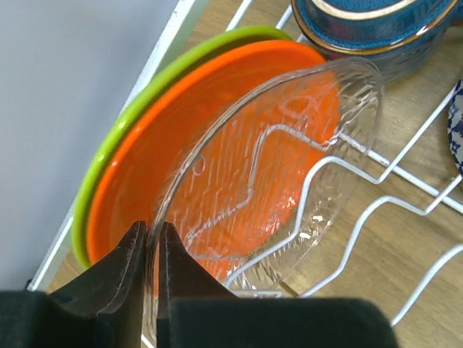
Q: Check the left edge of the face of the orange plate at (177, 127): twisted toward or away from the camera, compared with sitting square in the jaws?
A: Toward.
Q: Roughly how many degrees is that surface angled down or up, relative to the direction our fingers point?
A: Down by 2°.
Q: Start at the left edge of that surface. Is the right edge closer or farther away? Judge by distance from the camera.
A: Farther away.
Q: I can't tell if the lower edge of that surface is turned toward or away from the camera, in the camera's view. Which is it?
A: Away.
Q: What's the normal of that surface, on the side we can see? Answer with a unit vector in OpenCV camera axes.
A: x=0.65, y=0.63, z=-0.42
